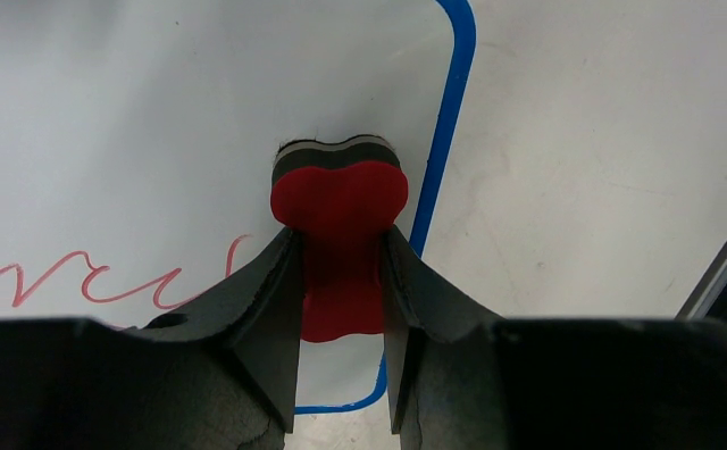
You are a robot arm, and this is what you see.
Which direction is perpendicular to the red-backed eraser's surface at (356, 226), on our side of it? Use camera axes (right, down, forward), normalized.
[0.07, 0.50, -0.87]
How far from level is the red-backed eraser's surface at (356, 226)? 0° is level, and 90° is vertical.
27 degrees
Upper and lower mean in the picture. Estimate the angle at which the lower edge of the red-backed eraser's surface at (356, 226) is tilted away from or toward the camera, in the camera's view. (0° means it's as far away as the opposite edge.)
away by 30 degrees
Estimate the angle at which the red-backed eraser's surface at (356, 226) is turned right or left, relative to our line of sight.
right by 3 degrees
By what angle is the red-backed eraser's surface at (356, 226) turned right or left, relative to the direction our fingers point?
right by 5 degrees
